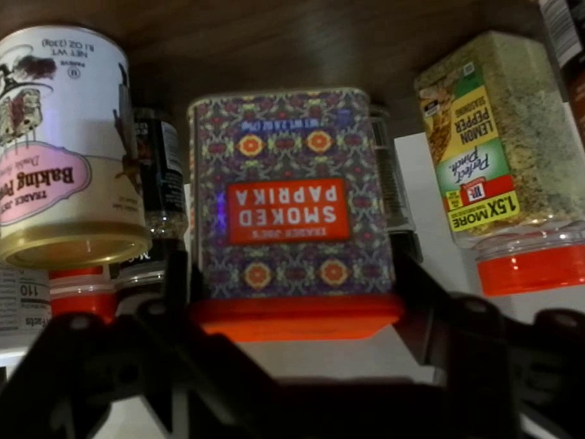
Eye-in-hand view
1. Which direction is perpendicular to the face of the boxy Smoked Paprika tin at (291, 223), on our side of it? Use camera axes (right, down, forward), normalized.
[0.09, -0.37, -0.92]
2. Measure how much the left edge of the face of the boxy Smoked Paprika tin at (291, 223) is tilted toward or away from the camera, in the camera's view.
6 degrees toward.
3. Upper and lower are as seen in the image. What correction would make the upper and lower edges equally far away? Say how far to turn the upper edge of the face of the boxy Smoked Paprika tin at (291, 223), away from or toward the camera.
Turn it 22 degrees toward the camera.
